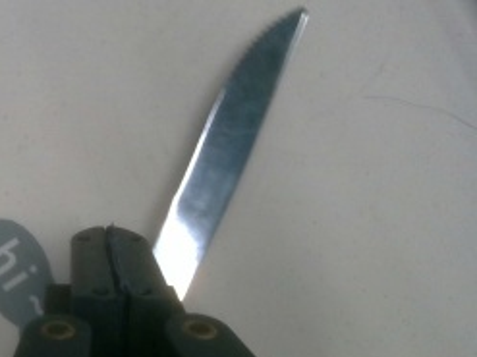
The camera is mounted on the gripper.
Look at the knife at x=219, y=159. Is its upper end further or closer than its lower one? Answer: further
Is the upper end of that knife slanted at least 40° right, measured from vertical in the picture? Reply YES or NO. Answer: NO
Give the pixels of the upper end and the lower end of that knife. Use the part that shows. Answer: x=285, y=4 and x=163, y=288
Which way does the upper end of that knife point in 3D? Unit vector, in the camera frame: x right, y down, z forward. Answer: [0.32, -0.86, 0.39]
